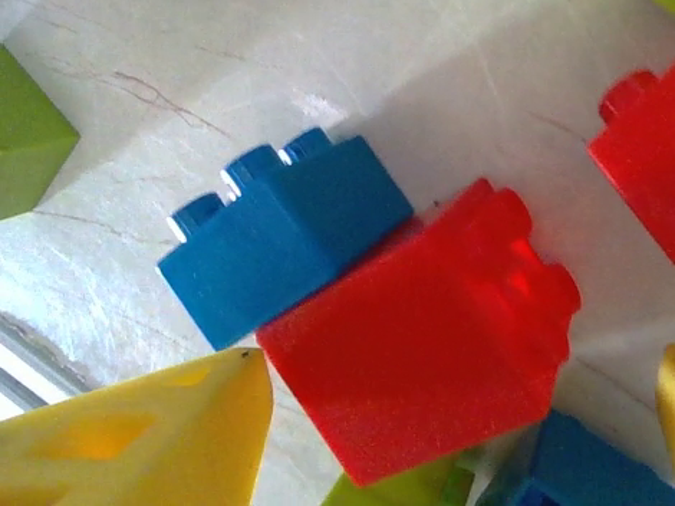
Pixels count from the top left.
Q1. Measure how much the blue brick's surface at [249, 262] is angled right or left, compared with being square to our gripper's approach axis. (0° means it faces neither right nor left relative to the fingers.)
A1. 19° left

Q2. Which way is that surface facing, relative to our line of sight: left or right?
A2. left

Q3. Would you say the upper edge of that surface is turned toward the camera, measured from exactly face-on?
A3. yes

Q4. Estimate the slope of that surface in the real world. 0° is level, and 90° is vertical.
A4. 3°

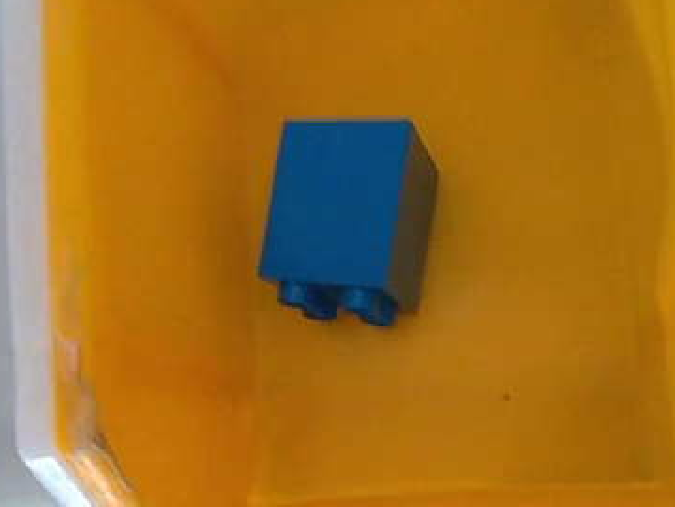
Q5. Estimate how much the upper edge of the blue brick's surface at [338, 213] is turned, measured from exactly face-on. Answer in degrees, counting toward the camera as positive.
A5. -18

